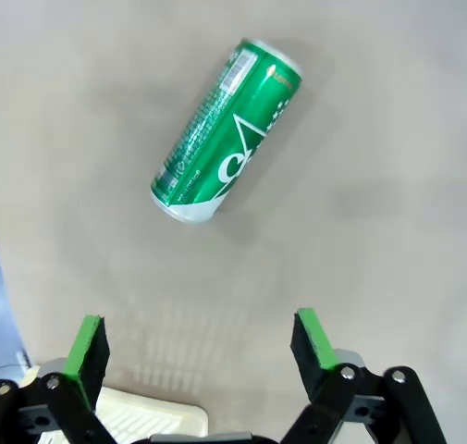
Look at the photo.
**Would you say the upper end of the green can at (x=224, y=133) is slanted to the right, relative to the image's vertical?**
Yes

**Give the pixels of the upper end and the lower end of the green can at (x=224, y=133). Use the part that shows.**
(x=276, y=49) and (x=174, y=217)

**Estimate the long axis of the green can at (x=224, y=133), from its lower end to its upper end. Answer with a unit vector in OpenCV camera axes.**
[0.53, -0.79, -0.31]

